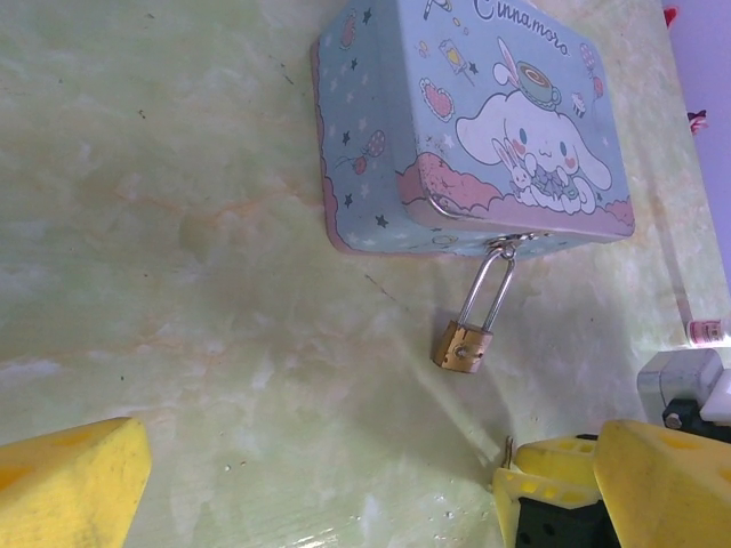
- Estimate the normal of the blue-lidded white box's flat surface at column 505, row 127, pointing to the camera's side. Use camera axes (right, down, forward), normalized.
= [0.57, -0.18, -0.80]
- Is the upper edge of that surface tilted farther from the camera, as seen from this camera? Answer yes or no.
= yes
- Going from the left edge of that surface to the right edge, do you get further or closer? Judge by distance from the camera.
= further
